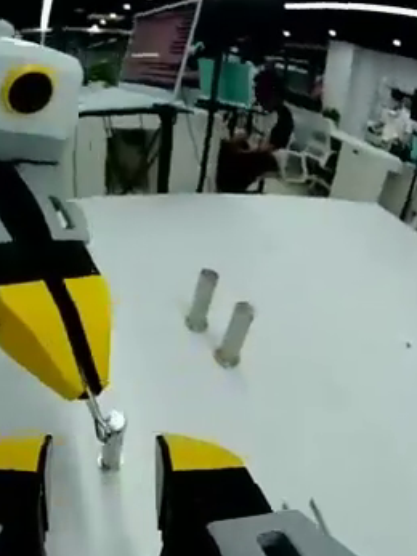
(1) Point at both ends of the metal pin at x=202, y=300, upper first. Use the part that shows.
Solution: x=210, y=269 and x=192, y=330
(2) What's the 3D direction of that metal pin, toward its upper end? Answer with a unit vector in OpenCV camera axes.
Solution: [0.24, -0.84, -0.48]
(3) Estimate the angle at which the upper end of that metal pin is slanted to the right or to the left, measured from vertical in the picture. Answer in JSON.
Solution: {"direction": "right", "degrees": 17}
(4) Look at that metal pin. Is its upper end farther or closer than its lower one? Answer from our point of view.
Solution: Closer.
